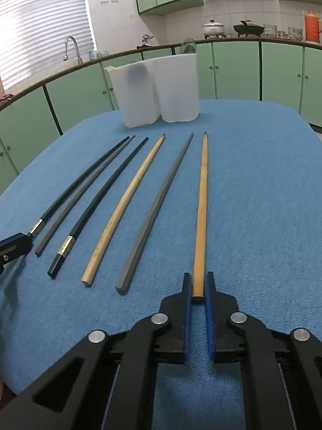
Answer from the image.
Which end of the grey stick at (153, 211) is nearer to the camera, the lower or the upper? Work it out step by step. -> Ends: upper (193, 132); lower (120, 292)
Axis, lower to upper (right, down, forward): (0.30, -0.70, 0.64)
Result: the lower end
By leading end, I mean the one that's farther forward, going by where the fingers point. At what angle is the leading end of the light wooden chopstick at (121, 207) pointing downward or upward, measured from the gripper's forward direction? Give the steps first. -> Ends: upper (165, 134); lower (85, 285)
Axis, lower to upper (right, down, forward): (0.25, -0.71, 0.66)
Fingers: (0.17, -0.20, 0.96)
Result: 34 degrees upward
